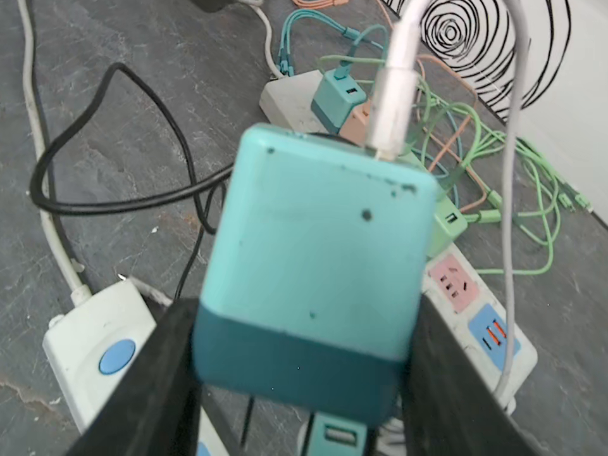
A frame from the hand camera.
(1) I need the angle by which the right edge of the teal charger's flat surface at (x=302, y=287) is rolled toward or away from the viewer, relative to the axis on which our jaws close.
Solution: 0 deg
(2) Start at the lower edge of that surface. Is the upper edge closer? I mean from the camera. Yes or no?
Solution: Yes
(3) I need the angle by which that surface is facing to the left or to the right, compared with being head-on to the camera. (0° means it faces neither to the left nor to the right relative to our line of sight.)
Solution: To the right by 2 deg
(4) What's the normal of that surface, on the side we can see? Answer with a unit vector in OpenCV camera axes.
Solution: x=0.04, y=0.24, z=-0.97
